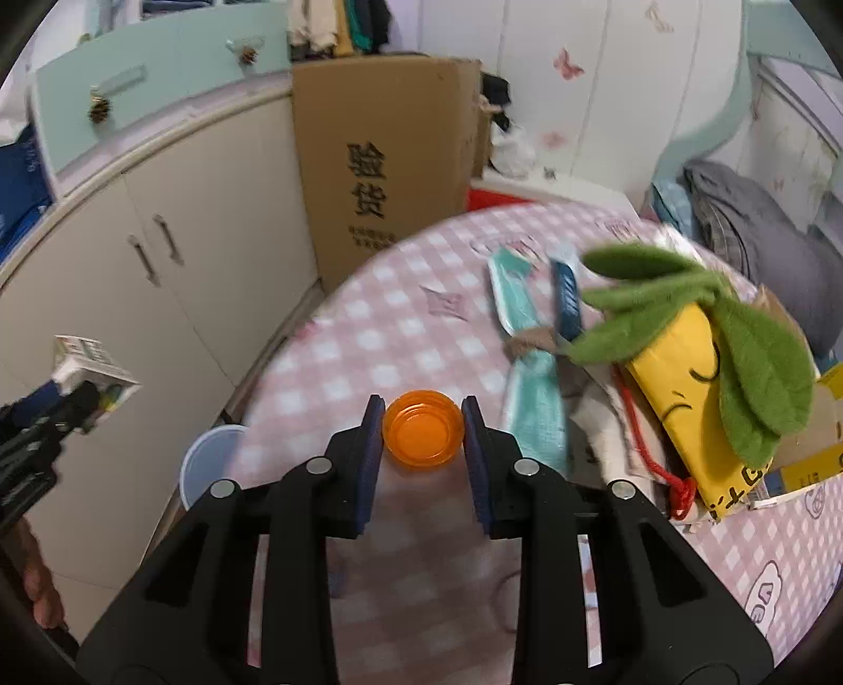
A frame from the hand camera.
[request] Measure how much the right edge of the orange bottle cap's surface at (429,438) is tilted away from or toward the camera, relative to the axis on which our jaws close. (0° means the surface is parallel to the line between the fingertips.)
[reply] 1 degree toward the camera
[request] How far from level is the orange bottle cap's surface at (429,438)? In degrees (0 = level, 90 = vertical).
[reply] 16 degrees
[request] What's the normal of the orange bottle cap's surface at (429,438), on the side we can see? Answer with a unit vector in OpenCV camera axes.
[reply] x=-0.01, y=-0.39, z=-0.92
